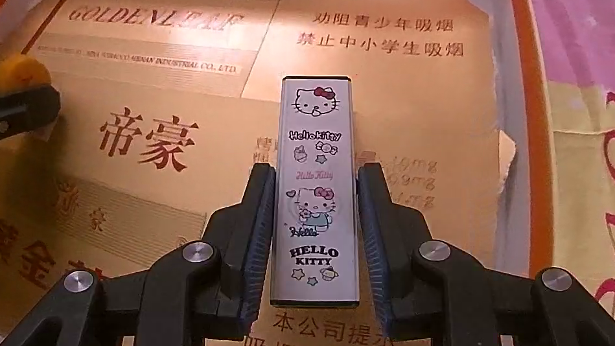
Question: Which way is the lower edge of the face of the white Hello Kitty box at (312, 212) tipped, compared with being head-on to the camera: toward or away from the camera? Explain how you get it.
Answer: Normal (right, down, forward): [-0.07, -0.35, -0.93]
Result: toward

